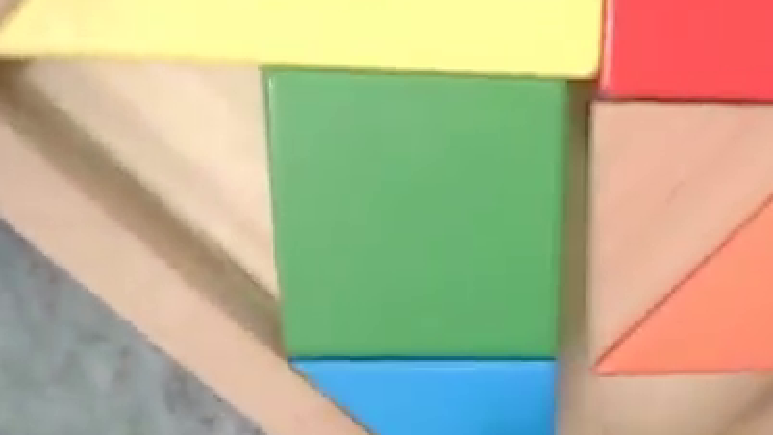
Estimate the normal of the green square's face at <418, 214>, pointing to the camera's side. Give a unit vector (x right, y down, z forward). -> [-0.13, 0.22, -0.97]
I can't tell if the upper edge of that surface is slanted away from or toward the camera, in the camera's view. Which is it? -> Toward the camera
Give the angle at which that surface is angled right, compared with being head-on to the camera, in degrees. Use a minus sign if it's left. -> -6
